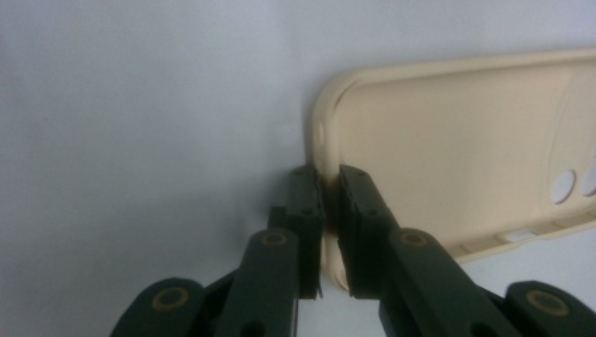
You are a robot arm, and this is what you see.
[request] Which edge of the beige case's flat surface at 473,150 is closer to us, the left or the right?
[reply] The left edge
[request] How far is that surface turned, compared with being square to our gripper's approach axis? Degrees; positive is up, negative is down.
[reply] 0
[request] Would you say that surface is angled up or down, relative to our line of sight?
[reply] Down
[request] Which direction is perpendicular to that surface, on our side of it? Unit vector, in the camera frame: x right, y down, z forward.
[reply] x=0.32, y=0.29, z=-0.90
